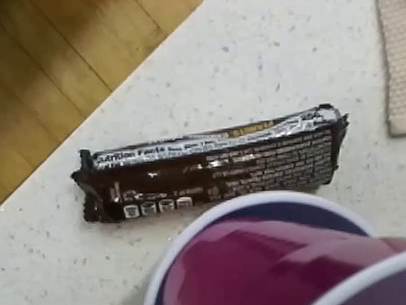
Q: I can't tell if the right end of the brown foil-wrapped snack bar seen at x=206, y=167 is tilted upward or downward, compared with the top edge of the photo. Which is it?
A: Upward
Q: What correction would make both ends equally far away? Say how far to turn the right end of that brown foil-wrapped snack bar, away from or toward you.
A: Turn it 6 degrees toward me
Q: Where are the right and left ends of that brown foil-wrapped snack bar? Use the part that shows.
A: x=349, y=142 and x=74, y=190
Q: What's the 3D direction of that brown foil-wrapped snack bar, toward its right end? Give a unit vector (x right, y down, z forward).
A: [0.98, -0.15, 0.10]
